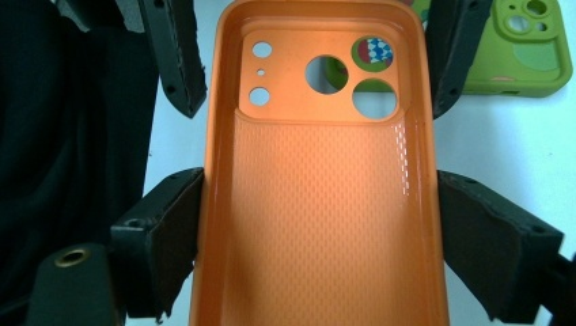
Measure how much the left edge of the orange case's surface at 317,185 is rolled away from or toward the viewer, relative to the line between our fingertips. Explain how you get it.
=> Normal (right, down, forward): [-0.01, -0.23, -0.97]
Line between the fingertips: [1.00, 0.01, 0.01]
Result: 1° away
